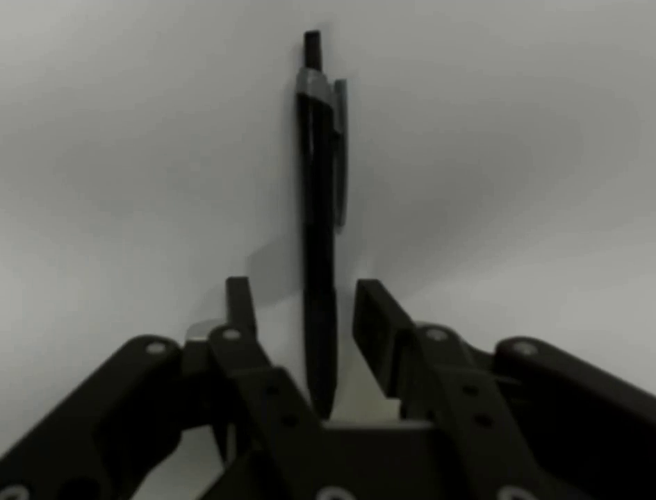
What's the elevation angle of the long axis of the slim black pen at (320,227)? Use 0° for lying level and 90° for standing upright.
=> 1 degree
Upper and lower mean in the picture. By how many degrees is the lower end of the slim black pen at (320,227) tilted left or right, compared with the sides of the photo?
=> left by 1 degree
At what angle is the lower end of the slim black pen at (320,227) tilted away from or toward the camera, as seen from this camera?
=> away from the camera by 22 degrees
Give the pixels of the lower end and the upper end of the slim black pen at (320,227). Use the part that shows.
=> (318,418) and (322,29)
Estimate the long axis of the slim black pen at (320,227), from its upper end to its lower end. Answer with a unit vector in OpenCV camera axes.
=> [-0.01, 0.93, 0.37]
